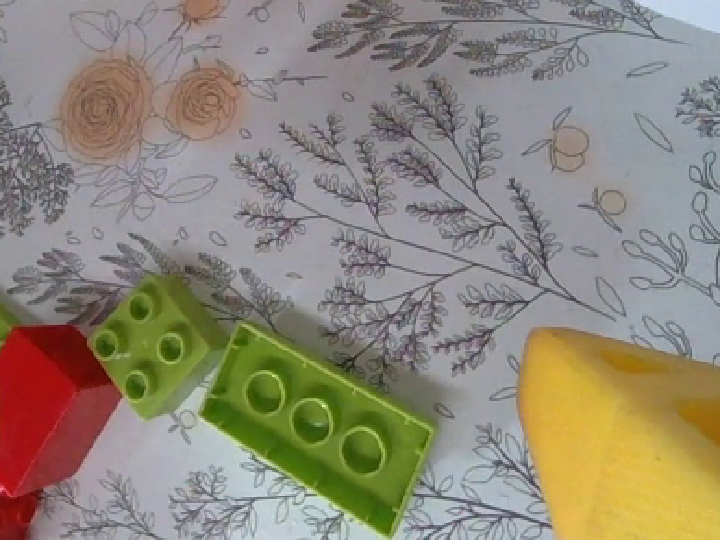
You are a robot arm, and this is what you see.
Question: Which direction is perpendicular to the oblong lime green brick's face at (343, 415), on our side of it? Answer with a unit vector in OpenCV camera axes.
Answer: x=-0.26, y=-0.04, z=-0.97

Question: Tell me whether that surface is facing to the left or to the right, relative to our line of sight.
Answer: left

